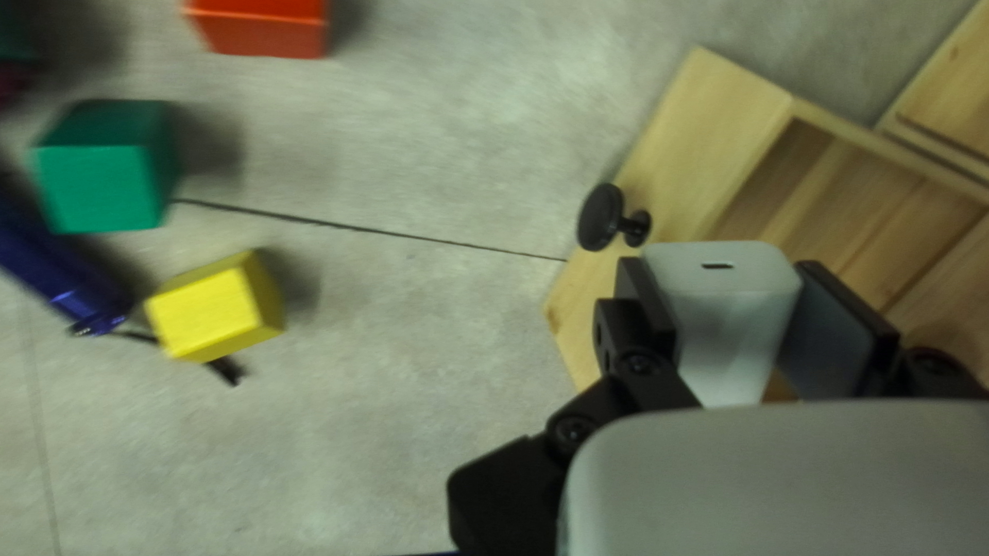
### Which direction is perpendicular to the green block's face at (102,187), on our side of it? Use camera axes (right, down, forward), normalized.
x=0.24, y=0.58, z=-0.78

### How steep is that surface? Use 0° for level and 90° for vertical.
1°.

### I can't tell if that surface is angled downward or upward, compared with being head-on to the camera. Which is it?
Down.

